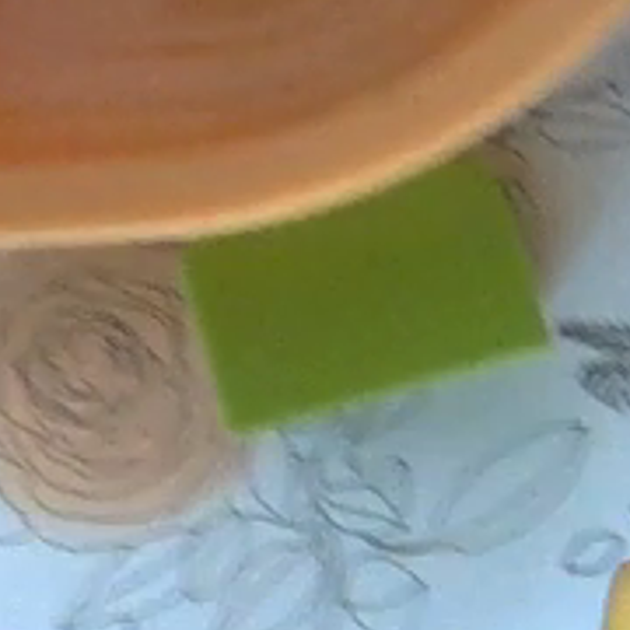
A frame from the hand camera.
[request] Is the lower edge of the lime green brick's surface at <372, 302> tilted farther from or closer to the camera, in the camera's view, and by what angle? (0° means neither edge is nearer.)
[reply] 2° closer
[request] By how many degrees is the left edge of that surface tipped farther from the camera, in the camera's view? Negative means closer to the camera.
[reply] 1
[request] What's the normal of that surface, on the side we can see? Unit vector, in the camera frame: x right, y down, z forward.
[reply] [-0.07, -0.02, -1.00]
